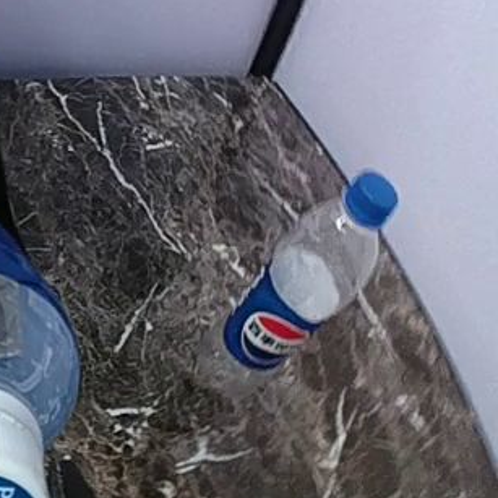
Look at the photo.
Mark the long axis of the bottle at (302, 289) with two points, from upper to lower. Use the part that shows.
(386, 179) and (209, 390)

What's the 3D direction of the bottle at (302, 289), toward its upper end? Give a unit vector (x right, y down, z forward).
x=0.47, y=-0.65, z=-0.60

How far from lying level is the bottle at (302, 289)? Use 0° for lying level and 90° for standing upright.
84°.

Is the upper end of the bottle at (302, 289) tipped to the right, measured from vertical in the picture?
Yes.

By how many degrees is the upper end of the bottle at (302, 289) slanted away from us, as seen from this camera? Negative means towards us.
-39

